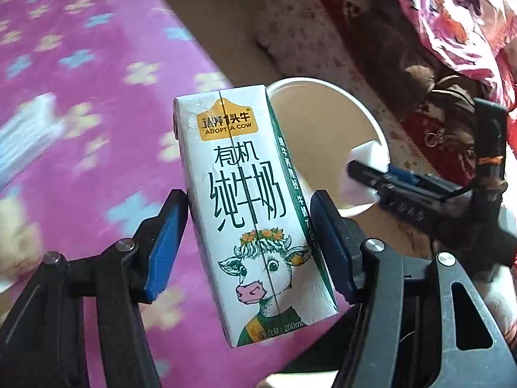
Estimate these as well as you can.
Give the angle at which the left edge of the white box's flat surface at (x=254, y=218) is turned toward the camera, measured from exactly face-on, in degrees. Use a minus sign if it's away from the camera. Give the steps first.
Normal (right, down, forward): (0.13, -0.23, -0.96)
Result: 7
